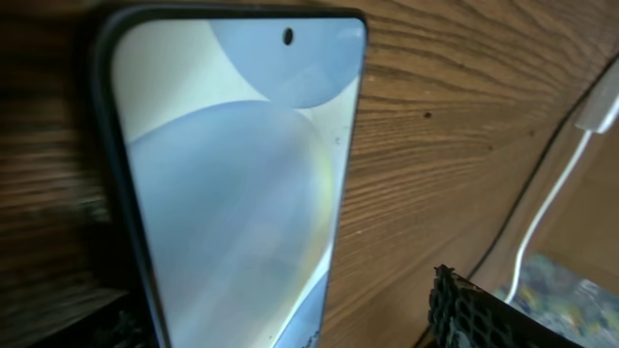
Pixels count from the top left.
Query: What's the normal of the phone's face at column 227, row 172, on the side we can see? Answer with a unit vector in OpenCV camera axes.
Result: x=0.68, y=0.39, z=-0.63
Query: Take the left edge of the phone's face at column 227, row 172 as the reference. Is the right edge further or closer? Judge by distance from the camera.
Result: further
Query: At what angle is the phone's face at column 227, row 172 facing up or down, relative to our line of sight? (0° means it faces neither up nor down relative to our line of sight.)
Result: 26 deg down
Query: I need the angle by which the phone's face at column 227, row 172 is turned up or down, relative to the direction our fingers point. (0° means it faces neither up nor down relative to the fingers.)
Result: 5 deg down
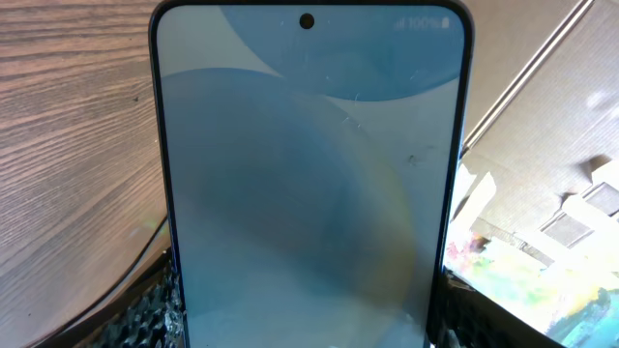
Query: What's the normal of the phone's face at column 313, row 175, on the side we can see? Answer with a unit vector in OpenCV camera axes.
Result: x=-0.03, y=0.28, z=-0.96
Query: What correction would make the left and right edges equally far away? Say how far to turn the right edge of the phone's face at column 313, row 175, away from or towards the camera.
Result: turn it 1 deg away from the camera
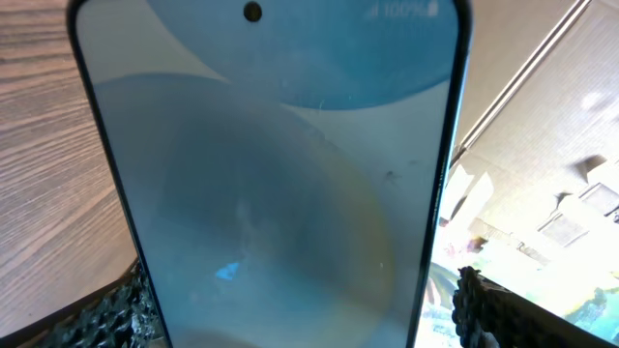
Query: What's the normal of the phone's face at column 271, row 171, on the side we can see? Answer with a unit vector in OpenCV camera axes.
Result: x=-0.05, y=0.44, z=-0.90
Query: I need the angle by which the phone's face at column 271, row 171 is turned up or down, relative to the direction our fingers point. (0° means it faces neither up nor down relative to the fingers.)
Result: 0 deg
